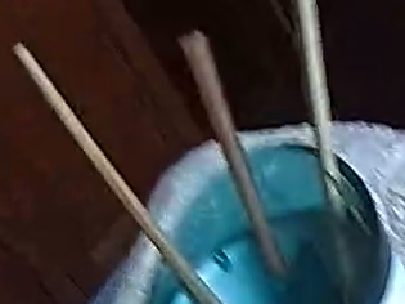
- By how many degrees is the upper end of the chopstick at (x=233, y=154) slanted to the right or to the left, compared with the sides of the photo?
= 20° left.
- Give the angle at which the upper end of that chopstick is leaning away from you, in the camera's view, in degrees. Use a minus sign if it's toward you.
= -8
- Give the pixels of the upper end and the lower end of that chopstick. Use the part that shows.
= (x=191, y=31) and (x=279, y=276)
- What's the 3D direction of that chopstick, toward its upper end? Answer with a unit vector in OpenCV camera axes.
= (-0.35, -0.93, -0.11)
